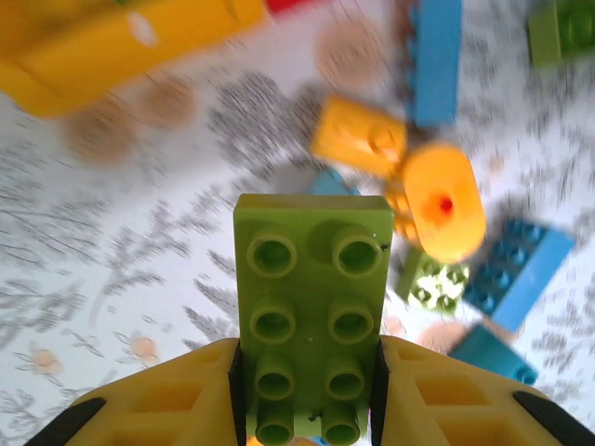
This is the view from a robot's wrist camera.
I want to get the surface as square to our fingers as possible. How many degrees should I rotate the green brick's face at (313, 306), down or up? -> turn it 9 degrees down
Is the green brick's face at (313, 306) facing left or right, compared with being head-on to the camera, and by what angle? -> 3 degrees right
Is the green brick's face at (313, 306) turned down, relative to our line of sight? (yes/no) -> yes
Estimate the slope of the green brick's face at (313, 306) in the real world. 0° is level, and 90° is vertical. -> 10 degrees
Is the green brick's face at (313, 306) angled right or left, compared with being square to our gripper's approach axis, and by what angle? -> 1 degree right
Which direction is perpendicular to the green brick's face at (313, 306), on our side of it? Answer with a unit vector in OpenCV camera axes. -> [0.00, 0.29, -0.96]
